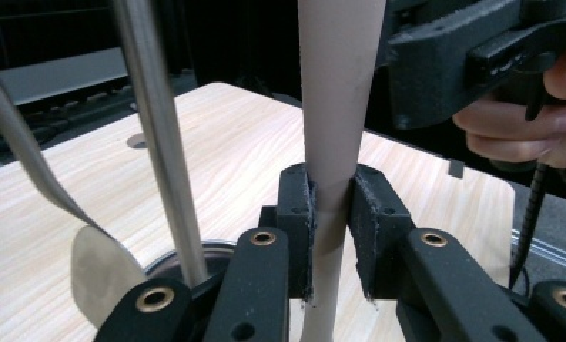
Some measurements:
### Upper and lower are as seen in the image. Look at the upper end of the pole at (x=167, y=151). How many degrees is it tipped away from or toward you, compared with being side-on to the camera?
toward me by 40°

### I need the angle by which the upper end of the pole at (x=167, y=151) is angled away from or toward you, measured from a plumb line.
0°

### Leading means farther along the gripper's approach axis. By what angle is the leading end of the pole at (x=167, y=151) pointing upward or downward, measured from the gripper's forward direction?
downward by 70°

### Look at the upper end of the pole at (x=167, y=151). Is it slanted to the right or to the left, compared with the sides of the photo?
to the left

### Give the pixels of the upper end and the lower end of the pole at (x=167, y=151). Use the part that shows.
(x=134, y=0) and (x=197, y=285)

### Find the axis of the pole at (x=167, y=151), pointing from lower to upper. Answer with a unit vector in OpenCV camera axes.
(0.04, -0.79, -0.61)

